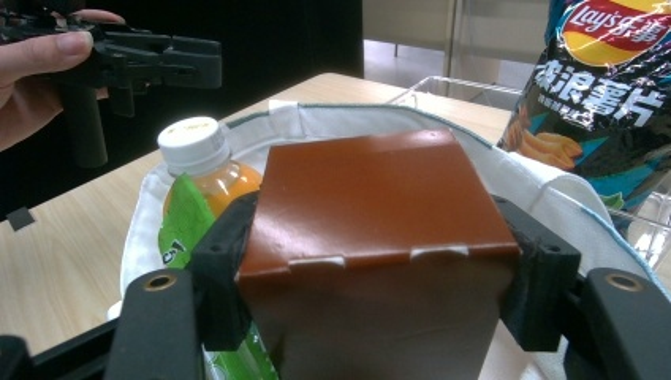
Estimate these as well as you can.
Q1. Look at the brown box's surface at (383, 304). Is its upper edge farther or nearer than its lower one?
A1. Nearer.

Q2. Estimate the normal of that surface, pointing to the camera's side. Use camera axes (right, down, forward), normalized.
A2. (0.05, 0.54, -0.84)

